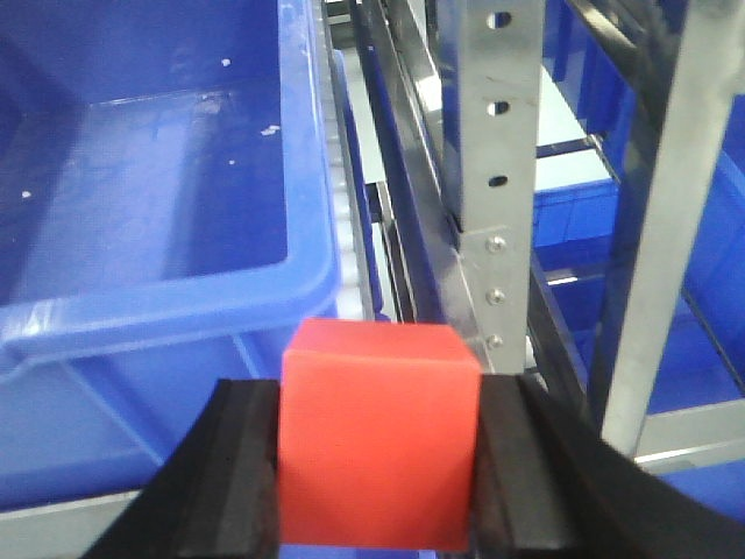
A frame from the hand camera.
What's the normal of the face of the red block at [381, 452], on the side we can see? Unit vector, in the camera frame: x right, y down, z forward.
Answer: (0.06, 0.18, -0.98)
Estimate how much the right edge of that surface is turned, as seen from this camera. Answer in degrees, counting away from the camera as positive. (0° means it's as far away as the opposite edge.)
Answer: 5
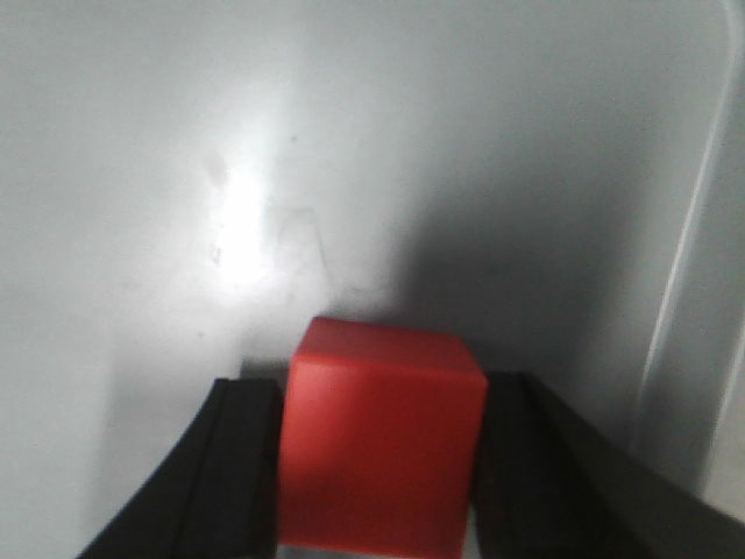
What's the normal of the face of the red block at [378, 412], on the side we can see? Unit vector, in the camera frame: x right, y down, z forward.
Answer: (0.03, 0.04, -1.00)
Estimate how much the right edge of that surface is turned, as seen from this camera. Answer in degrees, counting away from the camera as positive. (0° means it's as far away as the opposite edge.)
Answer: 2
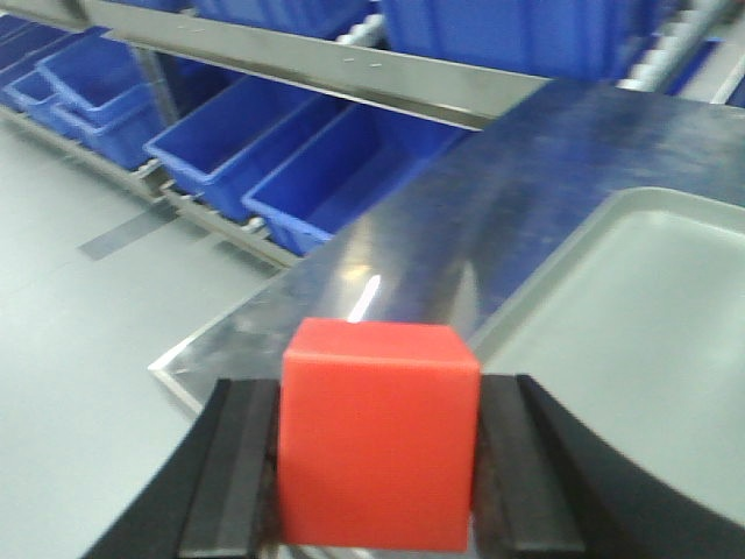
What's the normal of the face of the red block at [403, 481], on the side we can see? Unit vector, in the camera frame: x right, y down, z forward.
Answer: (0.06, 0.31, -0.95)
